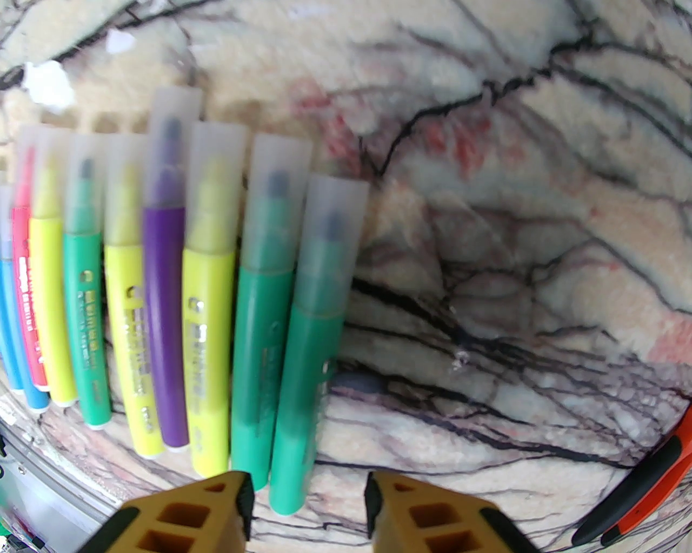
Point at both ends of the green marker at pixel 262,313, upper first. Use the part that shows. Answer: 287,137 and 246,488
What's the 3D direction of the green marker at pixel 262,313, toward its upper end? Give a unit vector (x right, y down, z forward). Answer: (0.18, -0.95, -0.26)
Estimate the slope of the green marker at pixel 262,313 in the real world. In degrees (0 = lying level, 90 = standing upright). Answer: 3°.
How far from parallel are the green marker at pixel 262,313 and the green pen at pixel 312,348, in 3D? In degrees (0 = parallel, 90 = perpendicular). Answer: 1°.
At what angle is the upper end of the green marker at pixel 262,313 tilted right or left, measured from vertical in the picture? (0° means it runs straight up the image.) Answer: Right by 7°.
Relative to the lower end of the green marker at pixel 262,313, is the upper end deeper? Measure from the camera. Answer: No.
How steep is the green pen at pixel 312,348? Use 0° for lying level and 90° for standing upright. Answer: 2°.
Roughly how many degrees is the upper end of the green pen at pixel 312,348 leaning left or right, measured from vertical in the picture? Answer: Right by 10°.
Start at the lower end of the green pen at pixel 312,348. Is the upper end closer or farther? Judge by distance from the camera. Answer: Closer.
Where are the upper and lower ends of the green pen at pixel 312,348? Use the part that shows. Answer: 340,177 and 282,514
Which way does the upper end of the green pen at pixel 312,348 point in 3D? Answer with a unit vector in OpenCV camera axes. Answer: (0.17, -0.94, -0.28)
